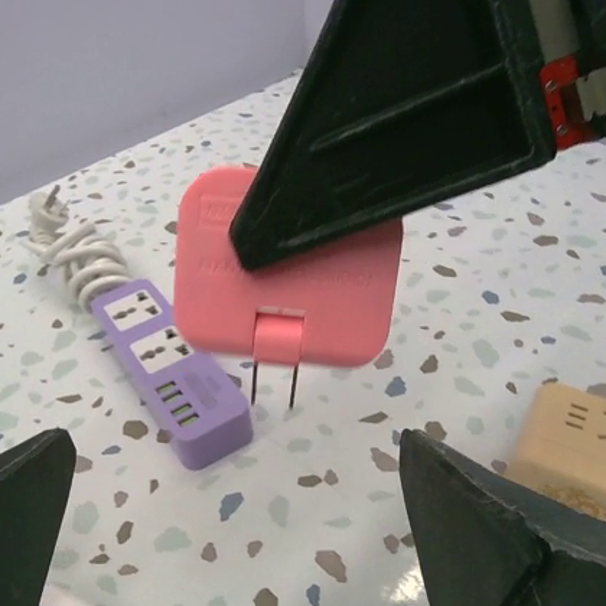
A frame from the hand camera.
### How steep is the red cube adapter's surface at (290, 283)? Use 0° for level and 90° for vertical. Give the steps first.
Normal (right, down, forward): (0.00, 0.17, -0.98)
Up: (-0.05, -0.77, -0.63)
Result: 61 degrees.

